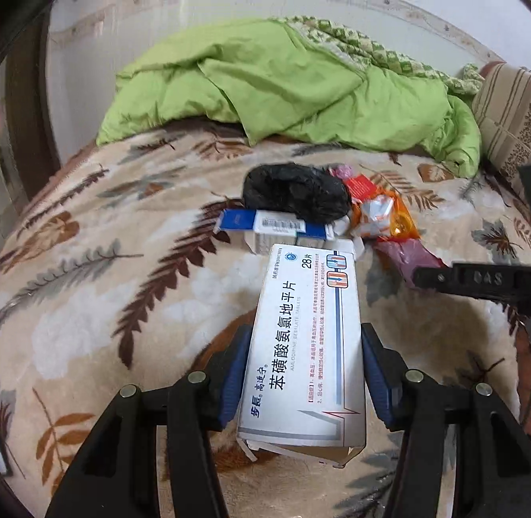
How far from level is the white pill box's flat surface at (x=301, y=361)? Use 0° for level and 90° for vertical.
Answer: 3 degrees
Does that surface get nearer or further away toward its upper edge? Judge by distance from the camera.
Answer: further away
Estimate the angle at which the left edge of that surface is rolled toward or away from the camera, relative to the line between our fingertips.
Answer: toward by 4 degrees
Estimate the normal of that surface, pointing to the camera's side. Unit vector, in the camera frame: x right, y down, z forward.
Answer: x=-0.04, y=-0.72, z=-0.69
